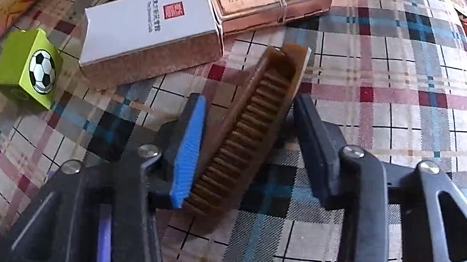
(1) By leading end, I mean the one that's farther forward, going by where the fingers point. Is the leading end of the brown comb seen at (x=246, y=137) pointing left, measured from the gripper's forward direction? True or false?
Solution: false
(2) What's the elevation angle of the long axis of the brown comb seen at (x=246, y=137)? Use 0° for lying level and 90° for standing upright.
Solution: 2°
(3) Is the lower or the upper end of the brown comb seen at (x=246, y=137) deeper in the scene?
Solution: upper
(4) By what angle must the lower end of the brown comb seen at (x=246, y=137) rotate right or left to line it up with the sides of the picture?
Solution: turn it 28° right
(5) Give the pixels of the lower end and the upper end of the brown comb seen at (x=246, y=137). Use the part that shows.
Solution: (x=193, y=229) and (x=294, y=41)
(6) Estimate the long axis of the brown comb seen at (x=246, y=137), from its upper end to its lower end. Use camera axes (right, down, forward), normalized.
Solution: x=-0.47, y=0.86, z=-0.21
